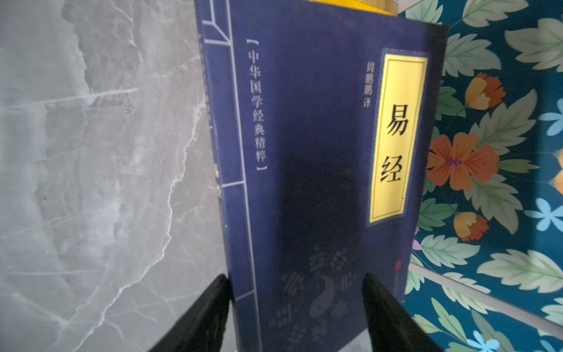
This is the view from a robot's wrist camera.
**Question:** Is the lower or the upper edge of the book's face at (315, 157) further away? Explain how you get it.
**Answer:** Normal (right, down, forward): x=0.41, y=0.22, z=-0.89
Result: Lower.

